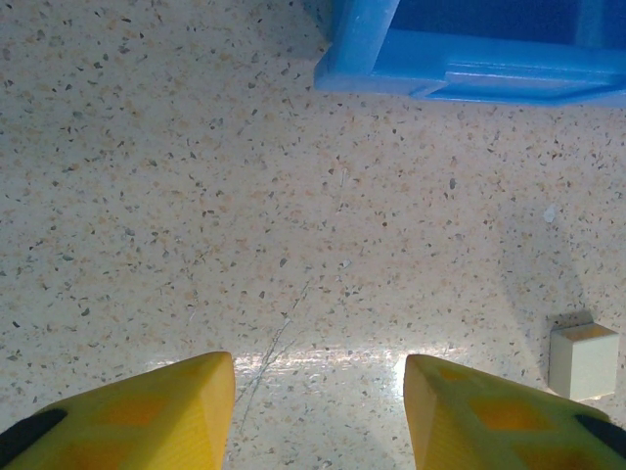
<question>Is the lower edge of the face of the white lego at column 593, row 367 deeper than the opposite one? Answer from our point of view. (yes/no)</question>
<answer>yes</answer>
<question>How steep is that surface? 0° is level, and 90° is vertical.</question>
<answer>1 degree</answer>
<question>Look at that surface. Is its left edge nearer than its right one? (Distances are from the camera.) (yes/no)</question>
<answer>yes</answer>
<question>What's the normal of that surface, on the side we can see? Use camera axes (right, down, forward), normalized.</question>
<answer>x=0.19, y=0.17, z=-0.97</answer>
